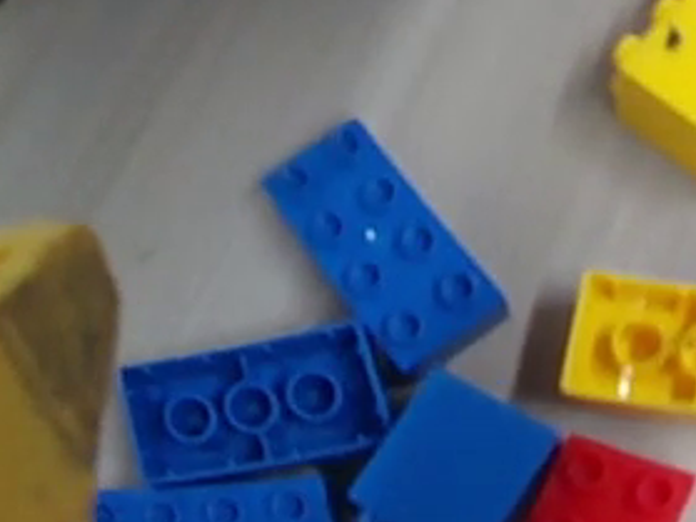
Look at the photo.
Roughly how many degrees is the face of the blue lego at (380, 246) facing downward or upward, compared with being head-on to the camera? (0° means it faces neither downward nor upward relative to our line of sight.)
19° upward

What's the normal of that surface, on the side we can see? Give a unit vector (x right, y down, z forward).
x=-0.18, y=-0.31, z=-0.93

